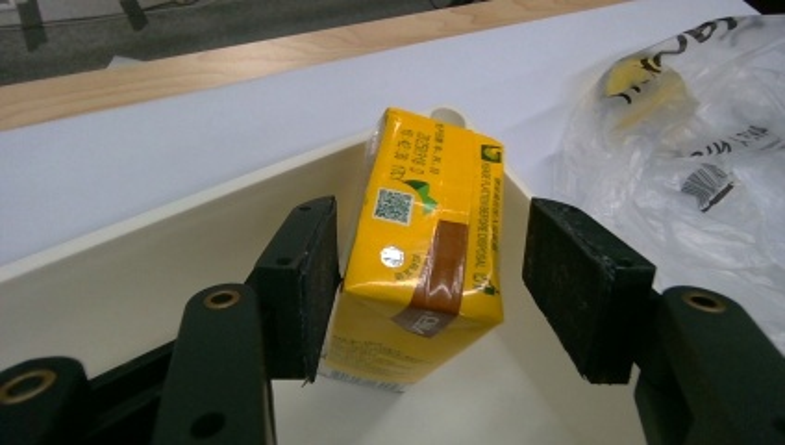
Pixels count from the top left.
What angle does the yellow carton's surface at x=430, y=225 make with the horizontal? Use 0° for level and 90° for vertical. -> 2°
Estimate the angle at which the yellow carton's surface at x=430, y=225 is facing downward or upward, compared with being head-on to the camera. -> up by 29°
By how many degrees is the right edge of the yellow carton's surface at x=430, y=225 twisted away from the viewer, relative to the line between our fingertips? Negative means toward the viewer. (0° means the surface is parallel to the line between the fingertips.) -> 9
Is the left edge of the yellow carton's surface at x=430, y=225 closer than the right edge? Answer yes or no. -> yes
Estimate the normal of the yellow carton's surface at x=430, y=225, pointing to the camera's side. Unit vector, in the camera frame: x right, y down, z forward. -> x=0.15, y=-0.48, z=-0.87
